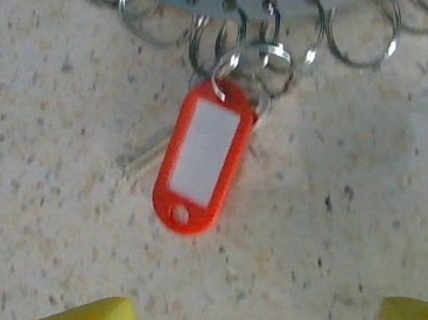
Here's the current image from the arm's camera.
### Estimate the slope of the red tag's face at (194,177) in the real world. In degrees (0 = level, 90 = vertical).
6 degrees

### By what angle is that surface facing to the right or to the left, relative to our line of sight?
25 degrees left

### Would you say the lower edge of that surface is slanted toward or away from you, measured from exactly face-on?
Away

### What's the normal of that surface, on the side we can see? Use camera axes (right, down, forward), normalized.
x=-0.39, y=0.10, z=-0.92

